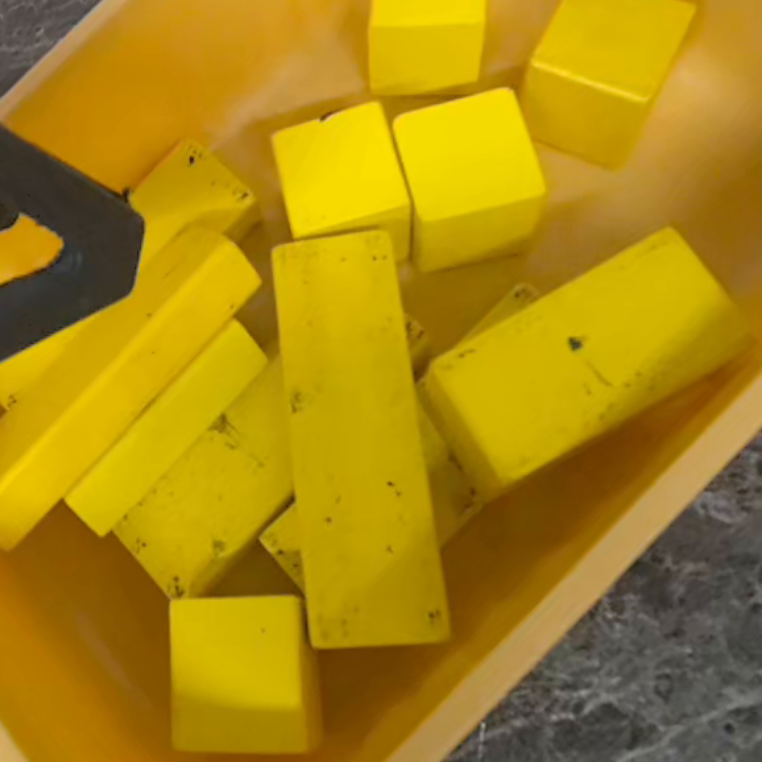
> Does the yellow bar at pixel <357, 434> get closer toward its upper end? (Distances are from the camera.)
No
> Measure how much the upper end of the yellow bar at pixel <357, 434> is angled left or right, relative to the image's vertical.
8° left
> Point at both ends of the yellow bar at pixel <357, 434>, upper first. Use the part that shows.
<331, 235> and <385, 645>
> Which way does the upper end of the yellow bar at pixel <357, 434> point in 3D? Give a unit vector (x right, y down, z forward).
(-0.13, -0.95, 0.27)
